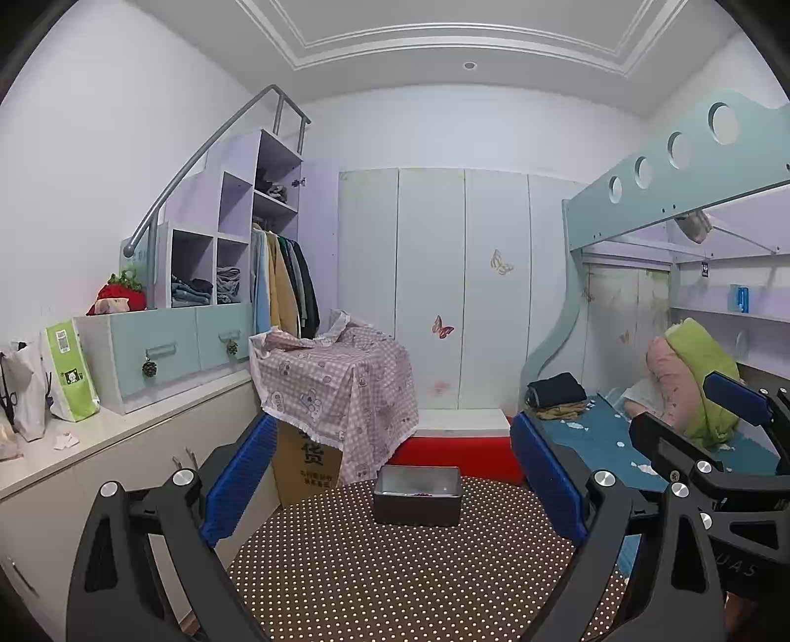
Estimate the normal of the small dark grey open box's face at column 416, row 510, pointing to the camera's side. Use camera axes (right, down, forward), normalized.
(-0.12, 0.08, -0.99)
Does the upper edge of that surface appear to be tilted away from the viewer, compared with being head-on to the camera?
no
